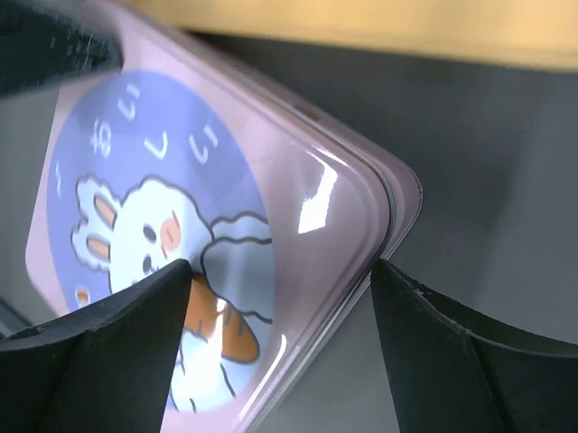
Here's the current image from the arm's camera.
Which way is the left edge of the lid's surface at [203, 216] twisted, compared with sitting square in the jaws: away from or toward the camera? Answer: Away.
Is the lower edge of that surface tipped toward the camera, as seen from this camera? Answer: Nope.
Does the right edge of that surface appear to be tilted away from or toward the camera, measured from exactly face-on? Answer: Toward.
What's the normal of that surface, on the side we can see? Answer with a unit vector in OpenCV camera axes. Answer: (-0.52, 0.14, -0.85)
